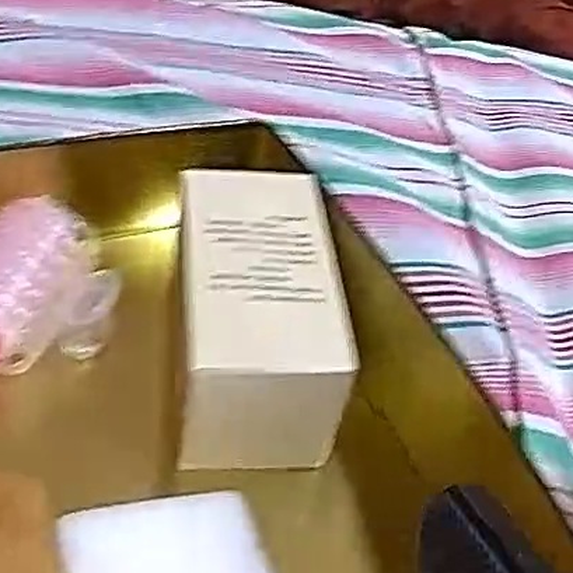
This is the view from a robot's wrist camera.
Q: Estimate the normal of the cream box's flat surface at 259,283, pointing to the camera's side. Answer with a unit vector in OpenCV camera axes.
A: (0.18, -0.71, -0.68)
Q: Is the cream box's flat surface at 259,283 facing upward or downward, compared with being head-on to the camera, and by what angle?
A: 46 deg up
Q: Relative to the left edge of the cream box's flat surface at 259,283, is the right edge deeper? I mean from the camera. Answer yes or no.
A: yes
